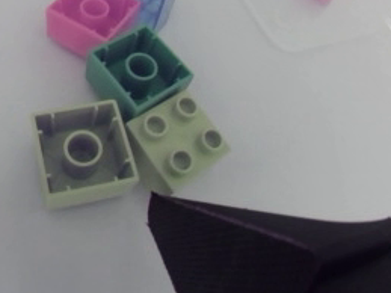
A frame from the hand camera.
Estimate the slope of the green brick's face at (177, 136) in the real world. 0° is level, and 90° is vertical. 2 degrees.
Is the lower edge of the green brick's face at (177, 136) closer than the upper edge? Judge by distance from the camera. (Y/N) Y
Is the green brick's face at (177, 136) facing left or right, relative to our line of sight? Right.
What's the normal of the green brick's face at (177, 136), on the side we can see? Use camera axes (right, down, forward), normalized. (0.33, -0.39, -0.86)
